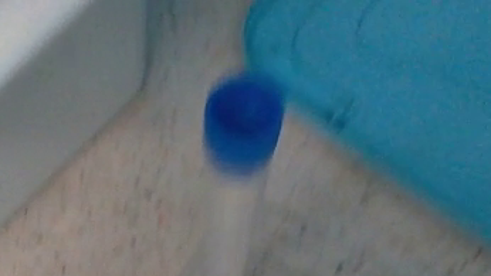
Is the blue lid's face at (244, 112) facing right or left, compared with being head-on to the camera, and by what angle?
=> Right by 4 degrees
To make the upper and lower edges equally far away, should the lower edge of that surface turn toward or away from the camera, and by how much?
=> Turn it away from the camera by 22 degrees
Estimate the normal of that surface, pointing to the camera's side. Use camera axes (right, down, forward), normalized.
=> [0.07, -0.34, -0.94]
